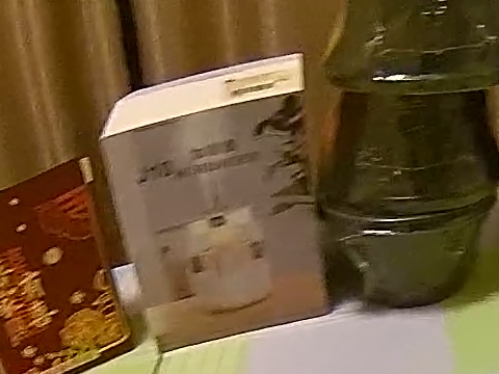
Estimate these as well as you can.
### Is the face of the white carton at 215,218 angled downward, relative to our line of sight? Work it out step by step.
Normal (right, down, forward): x=-0.02, y=0.34, z=-0.94
Result: yes

